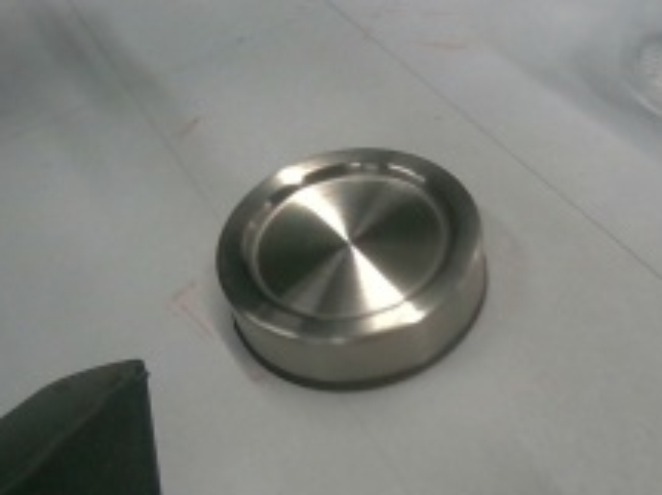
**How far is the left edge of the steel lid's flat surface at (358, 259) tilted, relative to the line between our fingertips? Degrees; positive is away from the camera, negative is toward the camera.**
7

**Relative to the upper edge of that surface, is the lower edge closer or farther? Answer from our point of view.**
Closer.

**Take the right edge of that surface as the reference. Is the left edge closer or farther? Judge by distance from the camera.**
Farther.

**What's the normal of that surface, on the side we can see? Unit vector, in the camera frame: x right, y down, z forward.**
(-0.21, -0.67, -0.71)

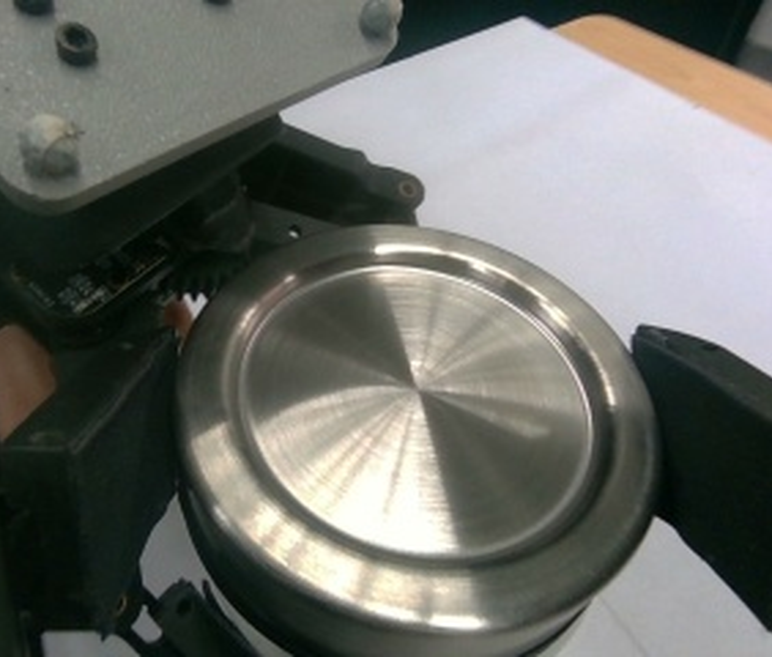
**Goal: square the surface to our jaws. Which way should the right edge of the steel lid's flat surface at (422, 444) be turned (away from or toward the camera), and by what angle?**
Turn it toward the camera by 4°.

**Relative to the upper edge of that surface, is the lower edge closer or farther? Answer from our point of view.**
Closer.

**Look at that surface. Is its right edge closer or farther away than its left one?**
Farther away.

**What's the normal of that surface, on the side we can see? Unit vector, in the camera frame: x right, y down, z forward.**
(0.12, -0.61, -0.78)

